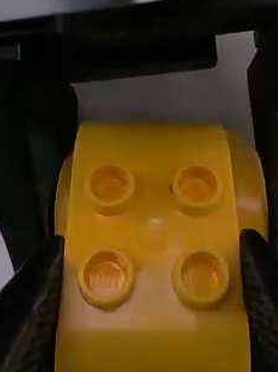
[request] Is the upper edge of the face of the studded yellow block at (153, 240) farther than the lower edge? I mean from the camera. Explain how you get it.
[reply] Normal (right, down, forward): (-0.01, -0.41, -0.91)
Result: Yes.
